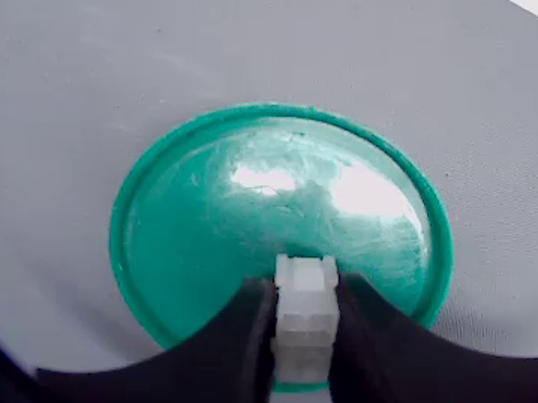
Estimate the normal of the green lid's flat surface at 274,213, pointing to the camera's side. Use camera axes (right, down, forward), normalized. x=-0.14, y=0.13, z=-0.98
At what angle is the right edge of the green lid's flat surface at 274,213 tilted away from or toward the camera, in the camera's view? 7 degrees toward
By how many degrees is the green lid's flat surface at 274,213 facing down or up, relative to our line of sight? 9 degrees down
